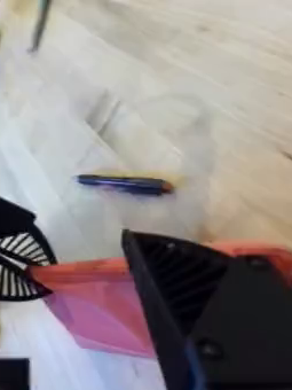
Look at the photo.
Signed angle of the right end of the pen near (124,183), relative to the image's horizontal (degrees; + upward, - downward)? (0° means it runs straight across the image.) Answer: -7
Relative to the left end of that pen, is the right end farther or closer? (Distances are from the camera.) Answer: closer
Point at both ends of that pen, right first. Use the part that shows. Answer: (173,189) and (77,178)
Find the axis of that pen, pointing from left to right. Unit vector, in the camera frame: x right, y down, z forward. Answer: (0.72, 0.11, -0.68)
